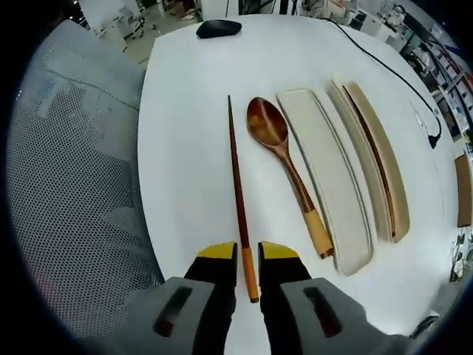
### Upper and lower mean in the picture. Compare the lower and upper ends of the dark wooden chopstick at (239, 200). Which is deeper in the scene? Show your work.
Ends: upper (228, 96); lower (253, 303)
Axis, lower to upper (right, down, forward): x=-0.11, y=-0.96, z=0.27
Result: the upper end

